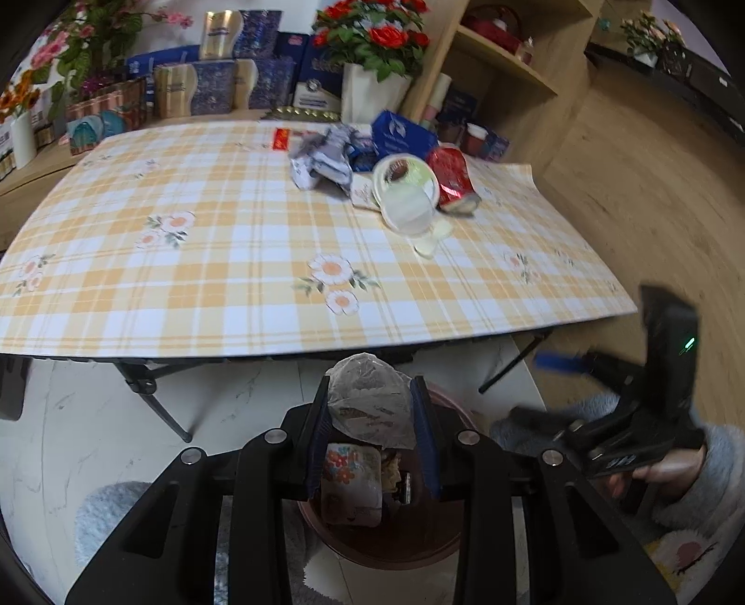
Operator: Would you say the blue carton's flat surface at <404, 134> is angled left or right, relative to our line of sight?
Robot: Right
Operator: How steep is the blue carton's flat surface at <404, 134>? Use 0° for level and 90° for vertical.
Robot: 48 deg
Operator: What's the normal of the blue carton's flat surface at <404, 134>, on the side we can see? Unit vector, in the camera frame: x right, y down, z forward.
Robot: [0.53, 0.13, -0.84]
